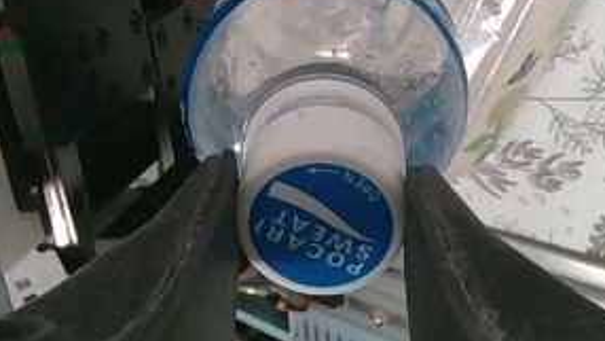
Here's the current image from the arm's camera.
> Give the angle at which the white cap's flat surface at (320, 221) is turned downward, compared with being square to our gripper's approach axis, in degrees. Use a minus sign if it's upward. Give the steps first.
Normal (right, down, forward): (-0.06, 0.45, -0.89)
Fingers: (0.03, -0.83, 0.55)
Result: -30
